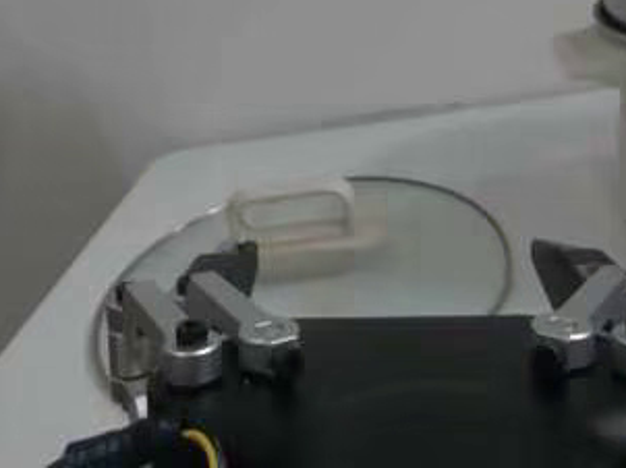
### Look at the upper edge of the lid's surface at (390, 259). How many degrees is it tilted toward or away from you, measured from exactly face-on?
Away from me by 58 degrees

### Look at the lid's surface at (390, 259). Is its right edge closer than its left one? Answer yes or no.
Yes

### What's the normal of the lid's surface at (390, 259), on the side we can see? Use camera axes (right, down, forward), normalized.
(-0.19, -0.86, -0.48)

